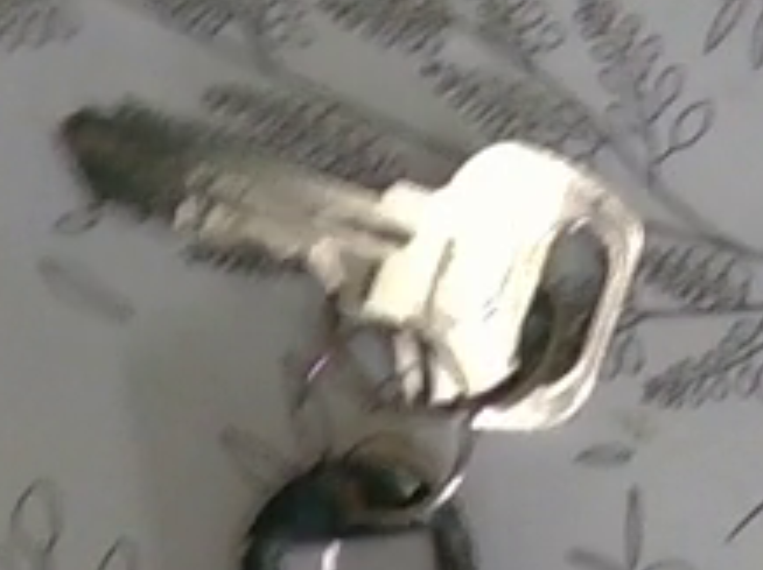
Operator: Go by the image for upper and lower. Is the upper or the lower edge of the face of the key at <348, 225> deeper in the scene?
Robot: Upper.
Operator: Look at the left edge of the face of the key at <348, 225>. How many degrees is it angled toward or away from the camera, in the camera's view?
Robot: 4 degrees toward.
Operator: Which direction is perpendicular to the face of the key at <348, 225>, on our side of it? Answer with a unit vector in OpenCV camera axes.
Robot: x=0.09, y=-0.14, z=-0.99
